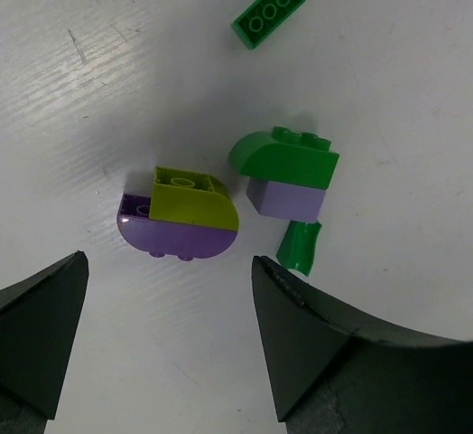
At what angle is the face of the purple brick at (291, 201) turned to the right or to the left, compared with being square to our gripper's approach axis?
right by 3°
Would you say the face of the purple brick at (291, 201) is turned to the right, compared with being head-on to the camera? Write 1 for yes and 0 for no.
1
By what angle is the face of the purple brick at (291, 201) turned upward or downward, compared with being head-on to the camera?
down by 23°
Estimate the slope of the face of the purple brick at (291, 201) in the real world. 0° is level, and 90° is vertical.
1°
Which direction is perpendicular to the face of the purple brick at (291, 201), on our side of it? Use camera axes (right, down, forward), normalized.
(0.17, 0.41, -0.90)
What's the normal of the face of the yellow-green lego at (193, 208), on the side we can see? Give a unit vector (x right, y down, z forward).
(0.18, 0.39, -0.90)
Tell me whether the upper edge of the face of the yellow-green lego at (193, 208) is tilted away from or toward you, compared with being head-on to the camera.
toward
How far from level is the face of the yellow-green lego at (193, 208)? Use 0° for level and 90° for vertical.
1°
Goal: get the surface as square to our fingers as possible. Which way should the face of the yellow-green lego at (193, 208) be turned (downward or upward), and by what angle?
turn it down by 27°
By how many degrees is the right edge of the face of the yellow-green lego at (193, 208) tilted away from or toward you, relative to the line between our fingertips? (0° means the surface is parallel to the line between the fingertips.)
away by 3°
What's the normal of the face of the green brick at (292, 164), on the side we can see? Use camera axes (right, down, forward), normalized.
(0.17, 0.40, -0.90)
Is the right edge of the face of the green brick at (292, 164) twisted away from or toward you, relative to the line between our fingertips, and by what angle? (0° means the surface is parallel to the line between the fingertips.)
away by 3°
